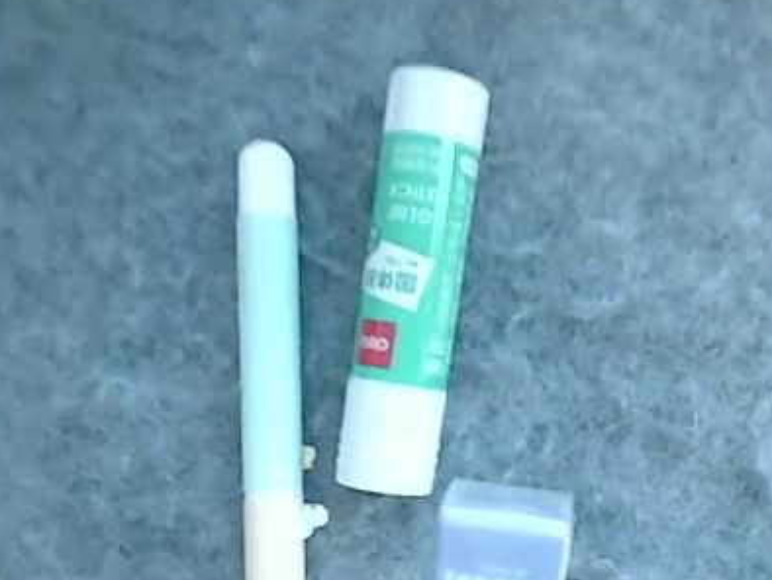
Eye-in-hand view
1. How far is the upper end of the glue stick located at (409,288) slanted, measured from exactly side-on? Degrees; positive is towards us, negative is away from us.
-4
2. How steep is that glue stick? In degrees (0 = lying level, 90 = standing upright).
1°.
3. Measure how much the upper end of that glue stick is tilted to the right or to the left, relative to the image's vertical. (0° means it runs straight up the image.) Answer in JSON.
{"direction": "right", "degrees": 8}
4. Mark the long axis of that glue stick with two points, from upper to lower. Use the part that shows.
(439,68) and (380,493)
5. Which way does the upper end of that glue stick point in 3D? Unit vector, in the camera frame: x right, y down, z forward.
[0.15, -0.99, 0.07]
